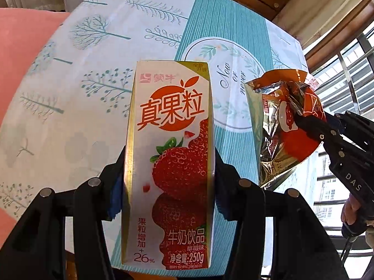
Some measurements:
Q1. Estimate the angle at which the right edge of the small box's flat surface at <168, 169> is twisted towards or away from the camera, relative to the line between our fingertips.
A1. 0°

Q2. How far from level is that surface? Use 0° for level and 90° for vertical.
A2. 11°

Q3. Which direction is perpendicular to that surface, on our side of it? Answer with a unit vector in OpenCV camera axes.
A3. (0.12, -0.21, -0.97)

